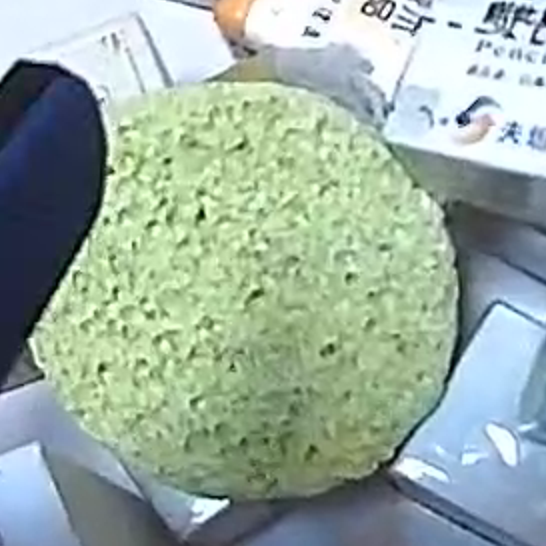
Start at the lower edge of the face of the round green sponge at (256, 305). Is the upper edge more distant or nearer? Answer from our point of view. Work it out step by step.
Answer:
Normal (right, down, forward): (-0.09, 0.14, -0.99)
Result: nearer
